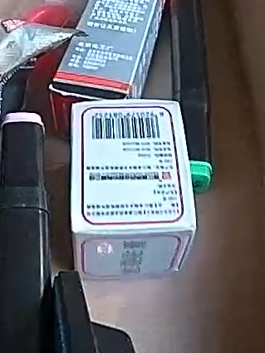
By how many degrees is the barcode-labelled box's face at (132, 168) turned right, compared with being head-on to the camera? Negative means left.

4

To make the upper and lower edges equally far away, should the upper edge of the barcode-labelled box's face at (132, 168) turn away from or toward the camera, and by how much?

Turn it 33 degrees toward the camera

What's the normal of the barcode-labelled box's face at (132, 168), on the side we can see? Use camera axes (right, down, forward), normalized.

[0.07, -0.53, -0.85]

